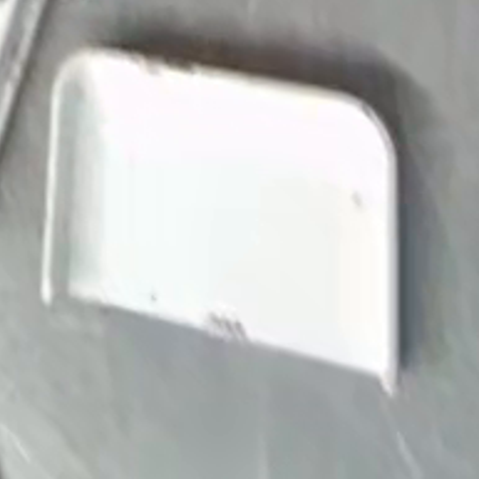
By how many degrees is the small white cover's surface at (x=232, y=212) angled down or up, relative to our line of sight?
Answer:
9° down
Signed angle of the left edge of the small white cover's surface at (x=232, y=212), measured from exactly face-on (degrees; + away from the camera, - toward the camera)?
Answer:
14
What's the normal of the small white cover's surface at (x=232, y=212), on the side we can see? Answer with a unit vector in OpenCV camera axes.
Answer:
(-0.24, 0.15, -0.96)
